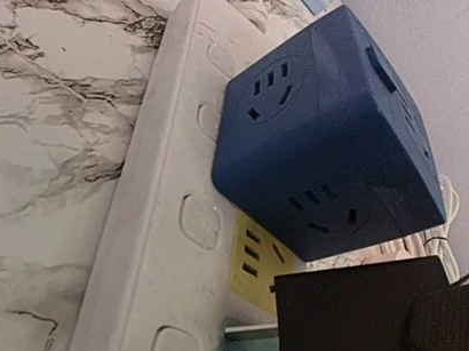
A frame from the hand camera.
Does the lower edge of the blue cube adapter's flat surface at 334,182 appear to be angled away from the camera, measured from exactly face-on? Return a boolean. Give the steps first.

Normal (right, down, forward): x=-0.18, y=0.70, z=-0.69
Result: true

